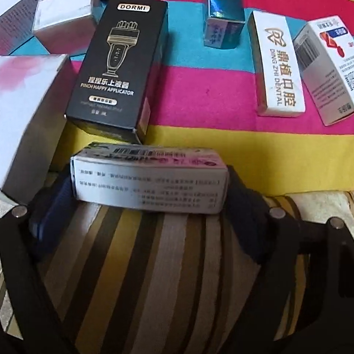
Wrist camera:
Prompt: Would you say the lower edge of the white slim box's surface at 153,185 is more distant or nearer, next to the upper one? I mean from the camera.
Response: More distant.

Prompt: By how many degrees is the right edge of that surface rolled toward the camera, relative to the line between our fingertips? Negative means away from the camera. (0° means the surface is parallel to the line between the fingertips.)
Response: 6

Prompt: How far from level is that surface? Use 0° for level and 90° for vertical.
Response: 26 degrees.

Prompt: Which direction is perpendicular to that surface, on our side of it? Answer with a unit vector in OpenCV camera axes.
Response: [0.02, 0.41, -0.91]

